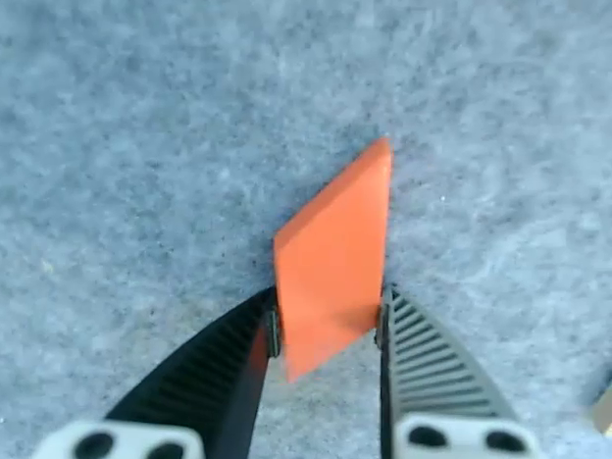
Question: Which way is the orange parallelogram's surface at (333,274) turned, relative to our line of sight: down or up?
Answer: Down

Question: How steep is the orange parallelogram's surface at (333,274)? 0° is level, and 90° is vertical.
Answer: 3°

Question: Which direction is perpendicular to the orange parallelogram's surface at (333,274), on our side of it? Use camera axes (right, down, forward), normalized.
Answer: [0.03, 0.52, -0.85]

